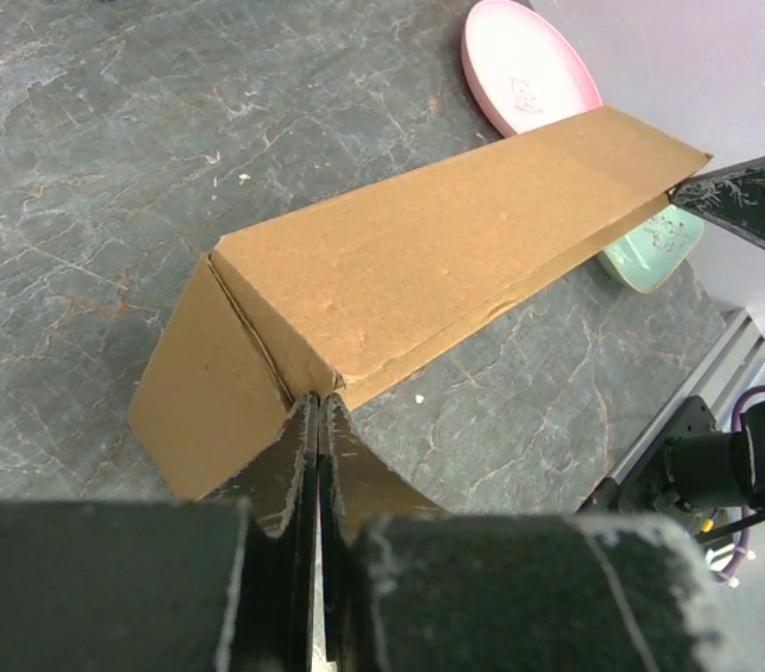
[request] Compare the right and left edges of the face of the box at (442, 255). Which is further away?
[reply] the right edge
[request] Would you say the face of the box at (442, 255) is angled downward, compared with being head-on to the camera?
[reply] no
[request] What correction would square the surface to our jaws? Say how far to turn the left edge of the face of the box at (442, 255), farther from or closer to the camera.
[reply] turn it 11 degrees farther from the camera
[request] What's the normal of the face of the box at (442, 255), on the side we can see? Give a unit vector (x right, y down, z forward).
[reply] x=0.26, y=-0.65, z=-0.72
